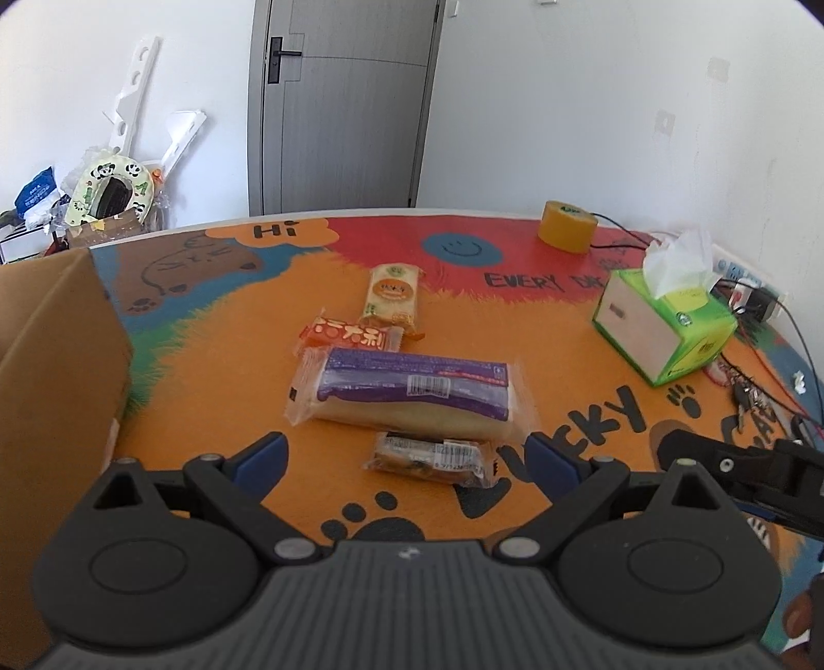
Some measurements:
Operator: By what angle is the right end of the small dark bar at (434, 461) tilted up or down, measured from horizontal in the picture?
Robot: 10 degrees down
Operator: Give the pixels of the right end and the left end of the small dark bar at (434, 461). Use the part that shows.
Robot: (498, 471) and (370, 449)
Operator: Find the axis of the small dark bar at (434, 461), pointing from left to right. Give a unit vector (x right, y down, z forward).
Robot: [0.98, 0.17, -0.07]
